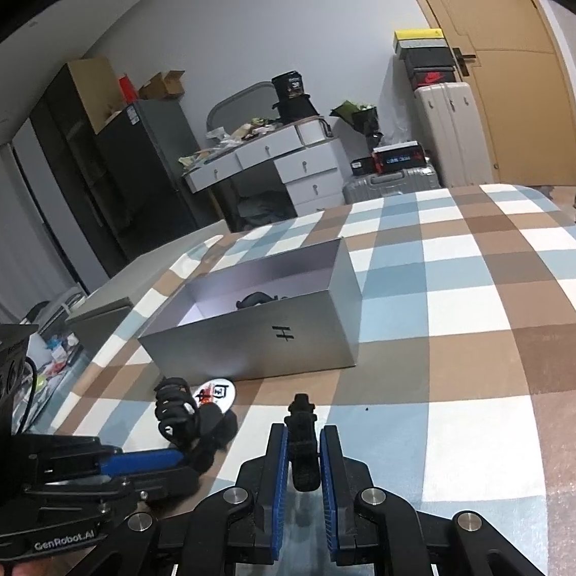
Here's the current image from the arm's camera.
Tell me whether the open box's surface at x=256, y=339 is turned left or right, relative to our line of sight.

left

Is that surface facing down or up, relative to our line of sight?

down

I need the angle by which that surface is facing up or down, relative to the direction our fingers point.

26 degrees down

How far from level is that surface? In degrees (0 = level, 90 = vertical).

89 degrees

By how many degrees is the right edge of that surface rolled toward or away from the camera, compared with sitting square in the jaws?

11 degrees toward the camera

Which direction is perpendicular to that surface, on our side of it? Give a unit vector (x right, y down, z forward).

(-0.23, 0.48, -0.84)

